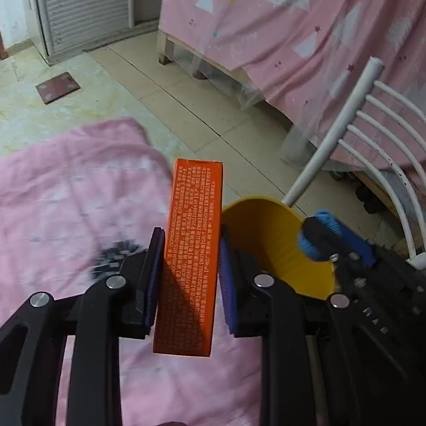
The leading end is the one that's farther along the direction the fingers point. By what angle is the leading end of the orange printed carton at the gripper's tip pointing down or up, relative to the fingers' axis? 47 degrees up
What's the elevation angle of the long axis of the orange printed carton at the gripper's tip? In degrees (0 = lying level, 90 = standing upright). 7 degrees
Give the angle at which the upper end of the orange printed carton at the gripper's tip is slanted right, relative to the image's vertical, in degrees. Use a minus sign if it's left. 7
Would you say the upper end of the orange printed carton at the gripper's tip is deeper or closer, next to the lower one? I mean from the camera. deeper
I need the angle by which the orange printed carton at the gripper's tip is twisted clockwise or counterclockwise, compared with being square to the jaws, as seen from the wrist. 9 degrees clockwise
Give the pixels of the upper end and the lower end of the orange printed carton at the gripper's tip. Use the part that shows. (201, 160) and (178, 355)
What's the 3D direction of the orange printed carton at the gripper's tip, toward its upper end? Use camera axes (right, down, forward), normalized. (0.08, -0.94, 0.33)
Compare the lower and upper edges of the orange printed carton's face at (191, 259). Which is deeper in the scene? upper
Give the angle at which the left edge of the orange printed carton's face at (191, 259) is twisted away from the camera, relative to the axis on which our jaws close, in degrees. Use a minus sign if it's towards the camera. -2
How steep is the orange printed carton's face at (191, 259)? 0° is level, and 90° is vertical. 7 degrees
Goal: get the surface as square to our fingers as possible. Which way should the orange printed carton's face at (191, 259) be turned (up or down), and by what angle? turn it 43 degrees down
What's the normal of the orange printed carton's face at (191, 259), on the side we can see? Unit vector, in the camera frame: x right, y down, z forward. (0.13, -0.32, -0.94)
